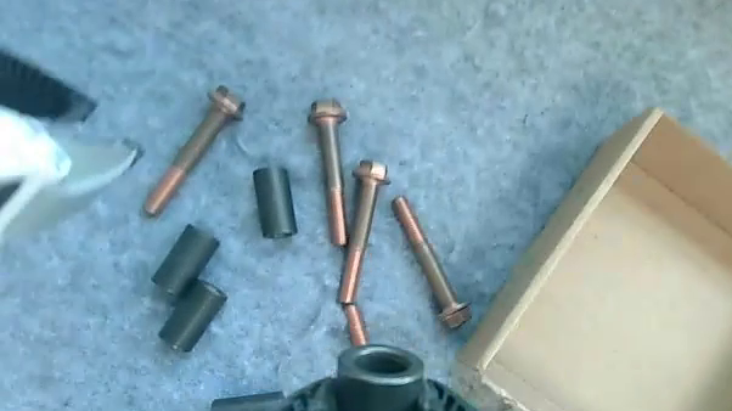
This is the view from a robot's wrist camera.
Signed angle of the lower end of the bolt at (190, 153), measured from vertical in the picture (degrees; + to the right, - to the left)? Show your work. Ends: lower (148, 214); upper (233, 93)
Result: -35
